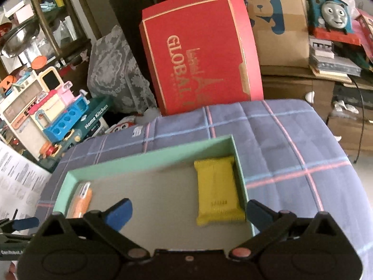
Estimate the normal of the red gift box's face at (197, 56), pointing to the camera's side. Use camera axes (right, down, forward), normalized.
x=-0.25, y=0.44, z=-0.86
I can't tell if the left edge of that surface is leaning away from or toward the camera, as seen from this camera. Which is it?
Away from the camera
